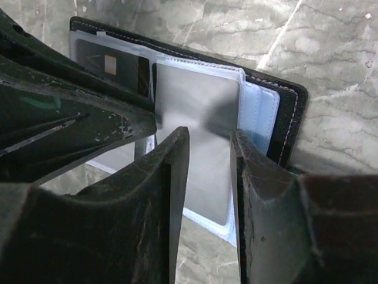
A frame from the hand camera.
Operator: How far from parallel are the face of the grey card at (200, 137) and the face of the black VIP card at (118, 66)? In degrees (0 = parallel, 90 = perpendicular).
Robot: 2 deg
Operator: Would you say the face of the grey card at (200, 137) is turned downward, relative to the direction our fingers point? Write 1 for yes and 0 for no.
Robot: 0
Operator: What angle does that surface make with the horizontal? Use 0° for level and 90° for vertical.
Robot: 2 deg
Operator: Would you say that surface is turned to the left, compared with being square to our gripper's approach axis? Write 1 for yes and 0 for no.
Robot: 1
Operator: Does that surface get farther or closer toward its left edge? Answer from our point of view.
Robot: farther
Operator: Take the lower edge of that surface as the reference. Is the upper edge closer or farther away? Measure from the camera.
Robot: closer
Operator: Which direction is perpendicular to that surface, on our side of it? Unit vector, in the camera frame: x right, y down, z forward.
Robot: (-0.57, 0.38, -0.73)
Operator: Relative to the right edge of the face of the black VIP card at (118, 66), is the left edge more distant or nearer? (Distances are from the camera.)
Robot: more distant
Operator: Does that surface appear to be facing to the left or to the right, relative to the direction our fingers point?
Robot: left
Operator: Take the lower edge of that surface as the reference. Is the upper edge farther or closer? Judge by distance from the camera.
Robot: closer
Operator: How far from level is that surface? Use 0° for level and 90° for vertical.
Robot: 3 deg
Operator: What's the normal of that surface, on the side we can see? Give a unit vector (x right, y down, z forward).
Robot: (-0.55, 0.36, -0.75)
